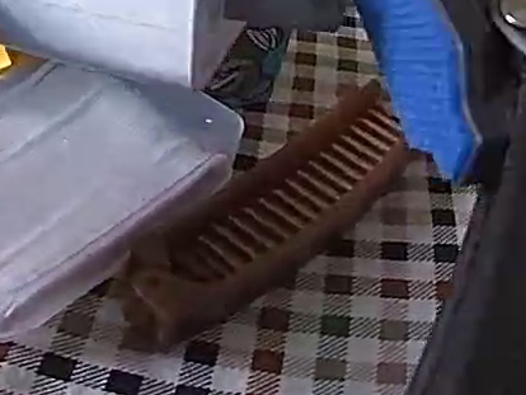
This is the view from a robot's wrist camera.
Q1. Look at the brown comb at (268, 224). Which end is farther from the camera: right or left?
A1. Right

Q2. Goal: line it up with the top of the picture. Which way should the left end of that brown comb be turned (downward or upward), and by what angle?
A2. Turn it up by 38°

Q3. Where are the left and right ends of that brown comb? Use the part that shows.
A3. (121, 326) and (404, 107)

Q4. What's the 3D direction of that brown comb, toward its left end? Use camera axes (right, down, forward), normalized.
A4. [-0.61, 0.50, -0.61]

